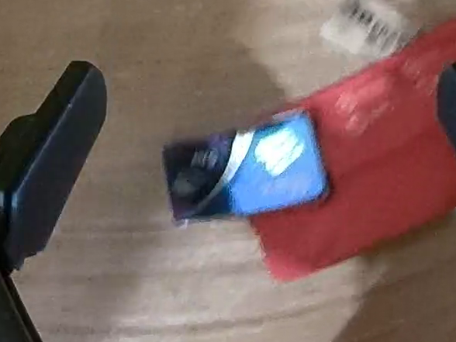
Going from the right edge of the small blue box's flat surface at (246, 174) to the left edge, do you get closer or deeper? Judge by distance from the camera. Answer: Deeper
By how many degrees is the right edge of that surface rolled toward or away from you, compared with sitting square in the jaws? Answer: 11° toward
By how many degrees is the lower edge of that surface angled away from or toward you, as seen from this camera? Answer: 8° toward
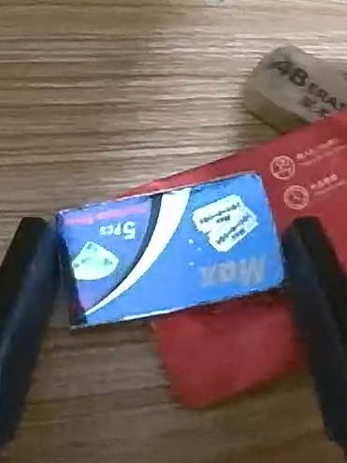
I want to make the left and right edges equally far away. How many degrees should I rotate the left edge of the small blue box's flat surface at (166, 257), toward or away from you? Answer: 0°
